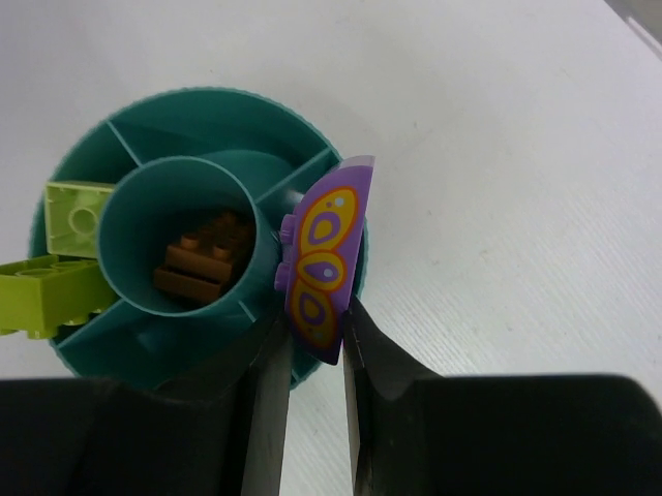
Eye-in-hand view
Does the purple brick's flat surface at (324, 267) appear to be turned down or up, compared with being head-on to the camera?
Down.

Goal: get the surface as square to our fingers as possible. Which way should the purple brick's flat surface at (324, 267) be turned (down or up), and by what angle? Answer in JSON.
{"turn": "down", "degrees": 37}

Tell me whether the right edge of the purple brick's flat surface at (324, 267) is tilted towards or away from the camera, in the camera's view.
Towards.

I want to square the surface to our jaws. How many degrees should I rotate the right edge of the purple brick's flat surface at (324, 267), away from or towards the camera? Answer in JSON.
{"turn": "away", "degrees": 10}

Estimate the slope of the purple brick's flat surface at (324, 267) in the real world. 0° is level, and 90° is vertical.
24°.

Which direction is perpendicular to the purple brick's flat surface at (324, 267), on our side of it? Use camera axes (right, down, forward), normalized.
(-0.18, 0.22, -0.96)

